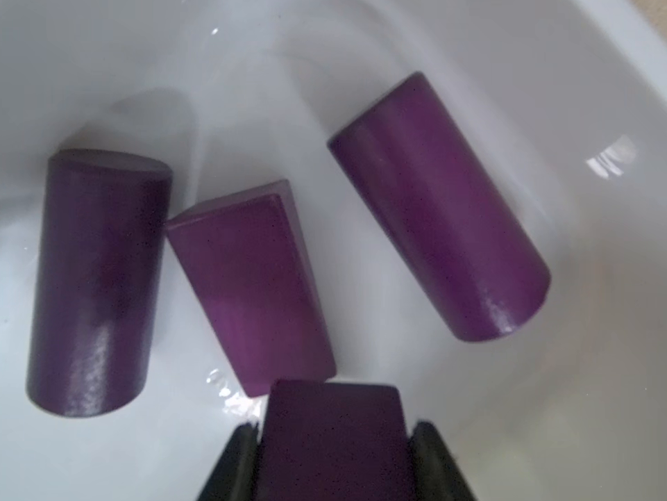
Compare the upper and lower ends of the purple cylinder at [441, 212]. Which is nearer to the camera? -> The upper end
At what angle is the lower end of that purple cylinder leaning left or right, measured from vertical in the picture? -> Right by 32 degrees
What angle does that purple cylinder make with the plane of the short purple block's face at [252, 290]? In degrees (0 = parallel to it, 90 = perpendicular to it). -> 16 degrees
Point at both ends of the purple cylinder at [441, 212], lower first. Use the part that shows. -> [516, 330] and [372, 103]
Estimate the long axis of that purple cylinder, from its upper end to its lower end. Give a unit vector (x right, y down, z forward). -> (0.57, 0.80, 0.20)
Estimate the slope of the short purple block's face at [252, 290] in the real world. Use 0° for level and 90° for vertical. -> 18 degrees
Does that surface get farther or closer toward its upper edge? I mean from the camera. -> Closer
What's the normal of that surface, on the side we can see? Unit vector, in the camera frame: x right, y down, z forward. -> (0.02, 0.54, -0.84)
